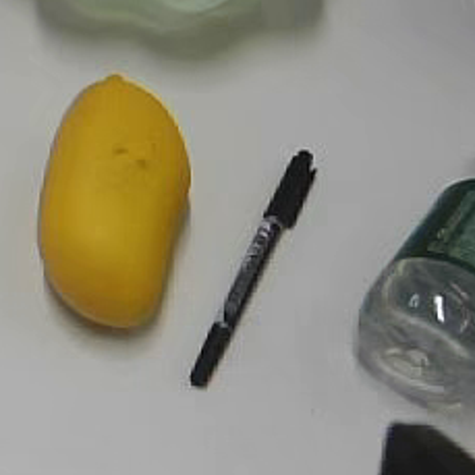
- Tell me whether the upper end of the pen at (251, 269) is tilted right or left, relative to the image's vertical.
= Right.
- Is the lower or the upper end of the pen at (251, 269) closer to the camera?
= Lower.
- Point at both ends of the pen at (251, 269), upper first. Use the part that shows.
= (310, 152) and (193, 384)
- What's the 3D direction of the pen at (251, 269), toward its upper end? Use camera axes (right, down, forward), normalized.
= [0.37, -0.70, 0.61]
